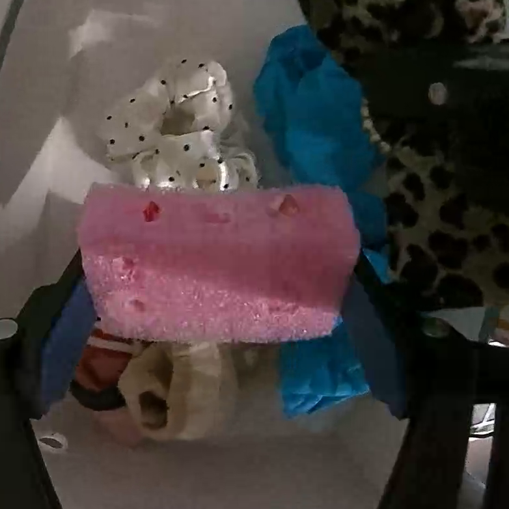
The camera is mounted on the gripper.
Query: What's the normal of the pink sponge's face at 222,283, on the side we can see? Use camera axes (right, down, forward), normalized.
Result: x=0.08, y=0.61, z=-0.79
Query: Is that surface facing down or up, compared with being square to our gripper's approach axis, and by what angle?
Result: 7° down
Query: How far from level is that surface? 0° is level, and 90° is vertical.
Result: 27°
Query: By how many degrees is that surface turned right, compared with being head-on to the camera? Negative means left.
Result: 1
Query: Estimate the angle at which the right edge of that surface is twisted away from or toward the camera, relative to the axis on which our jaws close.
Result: 0°
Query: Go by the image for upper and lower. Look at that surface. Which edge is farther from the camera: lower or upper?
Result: lower
